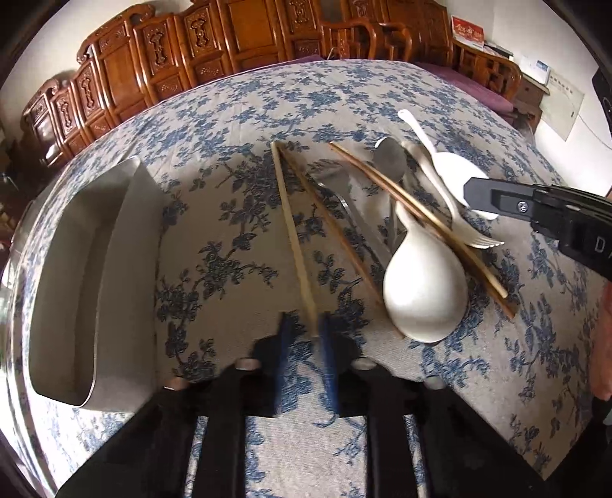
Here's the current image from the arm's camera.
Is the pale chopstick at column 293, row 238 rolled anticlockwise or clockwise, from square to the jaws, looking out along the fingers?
anticlockwise
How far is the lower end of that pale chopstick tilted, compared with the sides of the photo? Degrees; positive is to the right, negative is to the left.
13
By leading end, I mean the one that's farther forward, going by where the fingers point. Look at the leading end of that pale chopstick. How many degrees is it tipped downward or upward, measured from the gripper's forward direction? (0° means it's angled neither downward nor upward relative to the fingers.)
44° up
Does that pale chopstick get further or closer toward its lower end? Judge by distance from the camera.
closer
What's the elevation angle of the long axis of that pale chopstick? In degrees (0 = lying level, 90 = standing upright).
1°
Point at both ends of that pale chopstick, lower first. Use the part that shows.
column 316, row 336 and column 271, row 141
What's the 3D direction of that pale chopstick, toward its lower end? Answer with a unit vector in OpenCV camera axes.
x=0.21, y=0.82, z=-0.53
